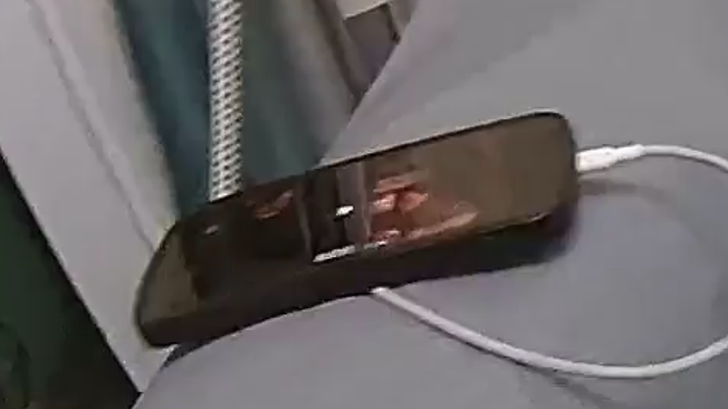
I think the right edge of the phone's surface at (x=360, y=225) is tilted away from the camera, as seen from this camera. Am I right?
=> no
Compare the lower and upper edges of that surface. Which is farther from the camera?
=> the upper edge
